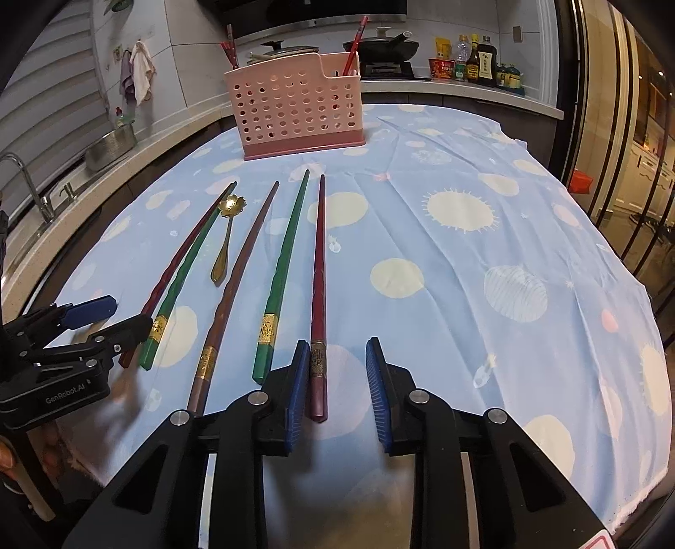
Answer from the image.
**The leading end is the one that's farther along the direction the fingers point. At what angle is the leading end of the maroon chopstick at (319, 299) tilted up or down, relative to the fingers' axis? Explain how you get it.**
Ends: upper (322, 174); lower (318, 423)
Axis, lower to upper (right, down, forward): (-0.03, -0.70, 0.71)
Fingers: (0.00, -0.22, 0.98)
Result: 32 deg up

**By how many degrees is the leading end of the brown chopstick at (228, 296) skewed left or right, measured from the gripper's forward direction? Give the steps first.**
Ends: upper (278, 181); lower (194, 415)
Axis, lower to upper (right, down, forward): (0.02, -0.71, 0.71)
Fingers: (0.00, -0.22, 0.98)
Result: 1 deg right

